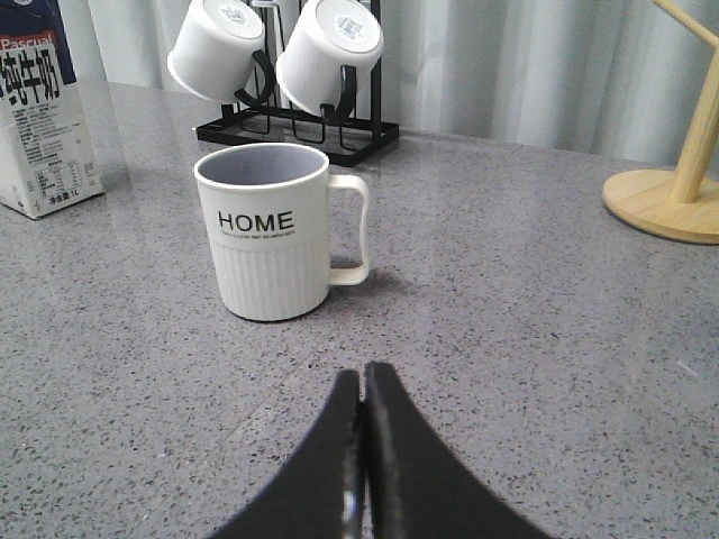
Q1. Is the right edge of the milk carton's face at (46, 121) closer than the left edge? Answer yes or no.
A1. No.

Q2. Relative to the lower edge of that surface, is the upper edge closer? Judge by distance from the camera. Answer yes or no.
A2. Yes.

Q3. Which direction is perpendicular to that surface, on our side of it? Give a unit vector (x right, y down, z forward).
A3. x=0.84, y=0.31, z=-0.45

